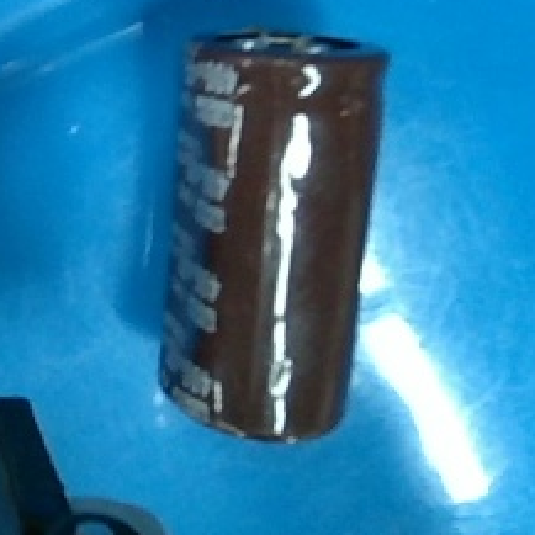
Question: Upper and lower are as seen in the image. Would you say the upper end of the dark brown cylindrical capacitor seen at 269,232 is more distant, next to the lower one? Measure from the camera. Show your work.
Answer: Ends: upper 281,33; lower 255,438
Axis, lower to upper (right, down, forward): [0.08, -0.93, -0.36]
Result: Nope.

